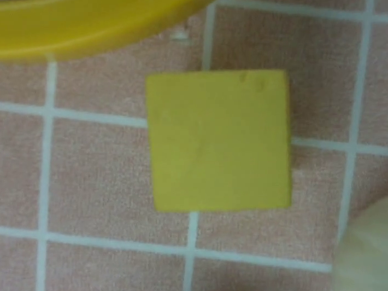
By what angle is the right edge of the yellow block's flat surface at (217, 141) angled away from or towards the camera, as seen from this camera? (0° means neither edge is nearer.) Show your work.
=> Normal (right, down, forward): [-0.17, 0.00, -0.99]
Result: 7 deg towards the camera
